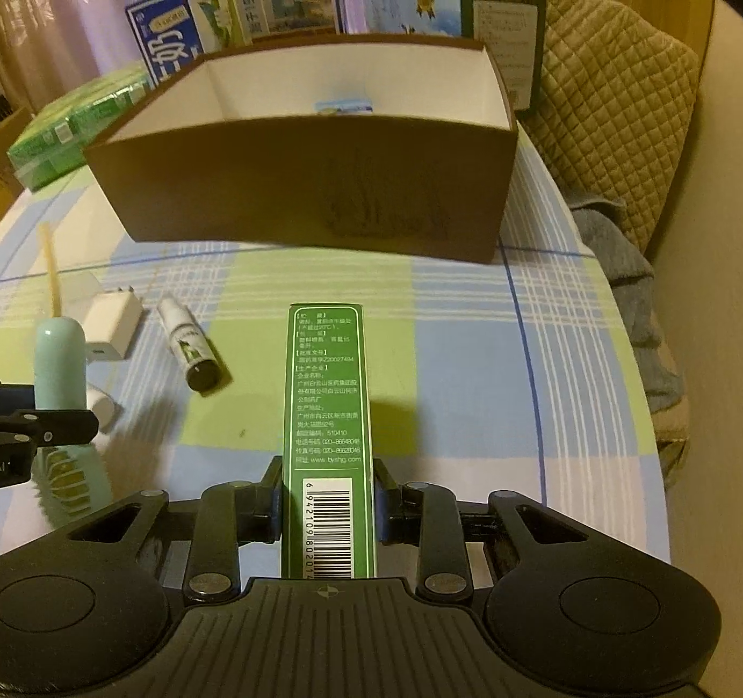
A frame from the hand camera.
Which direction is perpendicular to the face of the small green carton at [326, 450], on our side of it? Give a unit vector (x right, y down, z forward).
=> x=0.06, y=-0.51, z=-0.86
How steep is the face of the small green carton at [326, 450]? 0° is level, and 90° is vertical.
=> 6°
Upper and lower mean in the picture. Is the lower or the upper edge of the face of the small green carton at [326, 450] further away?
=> upper
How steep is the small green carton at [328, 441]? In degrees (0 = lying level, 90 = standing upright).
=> 3°
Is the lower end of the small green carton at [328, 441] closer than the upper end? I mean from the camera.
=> yes
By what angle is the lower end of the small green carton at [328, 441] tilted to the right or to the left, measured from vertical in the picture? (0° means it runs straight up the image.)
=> 2° right
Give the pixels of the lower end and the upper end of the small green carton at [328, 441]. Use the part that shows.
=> [333, 578] and [323, 303]
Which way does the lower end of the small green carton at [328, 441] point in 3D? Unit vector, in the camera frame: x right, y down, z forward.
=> x=0.09, y=0.86, z=-0.50
